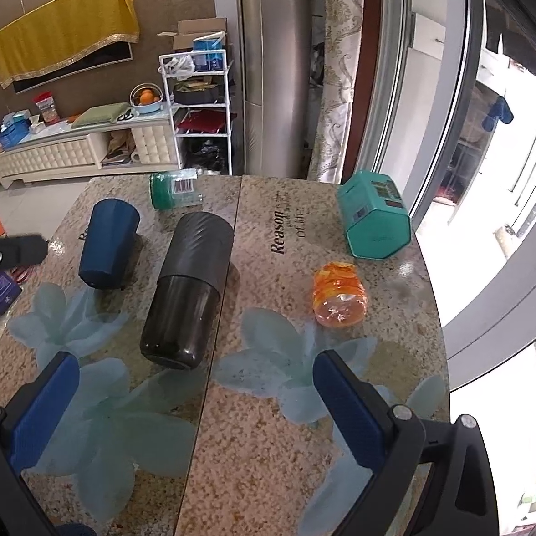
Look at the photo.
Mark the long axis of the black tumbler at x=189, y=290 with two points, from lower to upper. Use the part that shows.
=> x=165, y=366 and x=213, y=214
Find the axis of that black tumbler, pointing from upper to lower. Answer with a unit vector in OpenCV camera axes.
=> (-0.16, 0.86, -0.48)
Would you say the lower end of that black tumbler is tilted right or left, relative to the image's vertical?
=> left
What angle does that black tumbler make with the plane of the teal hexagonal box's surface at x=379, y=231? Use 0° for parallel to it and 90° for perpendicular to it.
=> 79°
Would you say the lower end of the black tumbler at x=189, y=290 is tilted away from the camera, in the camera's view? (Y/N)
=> N
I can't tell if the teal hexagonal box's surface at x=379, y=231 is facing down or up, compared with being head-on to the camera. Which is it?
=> down
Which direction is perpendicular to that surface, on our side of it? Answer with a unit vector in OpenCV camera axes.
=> (-0.02, 0.80, -0.60)
